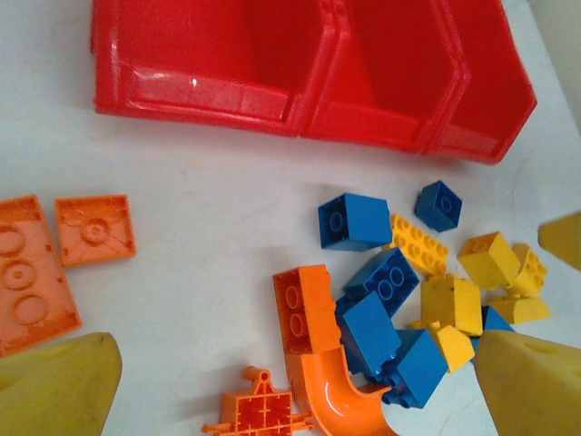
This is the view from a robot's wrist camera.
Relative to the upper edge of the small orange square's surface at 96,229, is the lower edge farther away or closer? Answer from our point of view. closer
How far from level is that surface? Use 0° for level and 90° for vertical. 2°
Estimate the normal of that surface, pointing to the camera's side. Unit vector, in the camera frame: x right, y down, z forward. x=0.53, y=-0.25, z=-0.81
